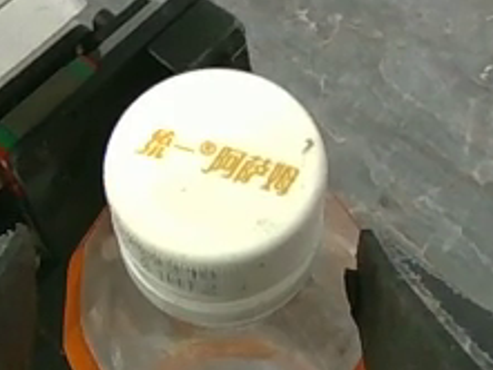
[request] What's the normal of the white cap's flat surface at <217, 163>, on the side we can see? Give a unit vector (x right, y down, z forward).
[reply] x=-0.04, y=-0.41, z=-0.91
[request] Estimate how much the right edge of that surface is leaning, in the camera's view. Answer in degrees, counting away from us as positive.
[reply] -5
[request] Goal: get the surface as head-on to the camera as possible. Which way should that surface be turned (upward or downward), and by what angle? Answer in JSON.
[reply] {"turn": "down", "degrees": 25}
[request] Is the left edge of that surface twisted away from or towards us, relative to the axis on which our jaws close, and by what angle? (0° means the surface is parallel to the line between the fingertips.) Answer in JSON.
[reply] {"direction": "away", "degrees": 5}
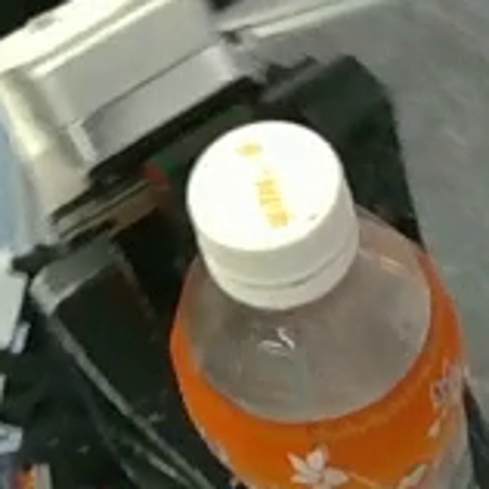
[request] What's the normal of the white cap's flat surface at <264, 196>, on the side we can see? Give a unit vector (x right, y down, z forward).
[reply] x=-0.17, y=-0.50, z=-0.85
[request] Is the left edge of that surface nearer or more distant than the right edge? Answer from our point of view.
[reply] More distant
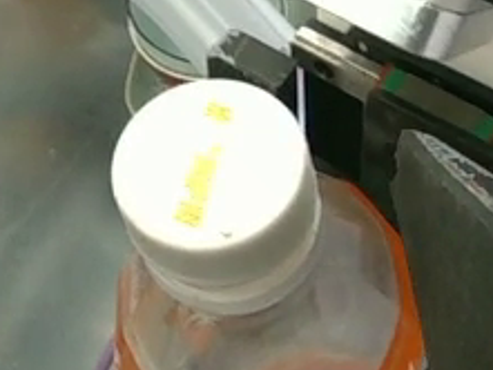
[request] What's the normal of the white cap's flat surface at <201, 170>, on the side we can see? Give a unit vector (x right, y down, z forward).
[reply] x=-0.11, y=-0.45, z=-0.88
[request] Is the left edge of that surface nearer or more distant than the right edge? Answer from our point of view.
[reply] More distant
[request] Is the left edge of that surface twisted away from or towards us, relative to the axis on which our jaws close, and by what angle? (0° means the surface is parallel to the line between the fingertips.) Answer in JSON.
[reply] {"direction": "away", "degrees": 9}
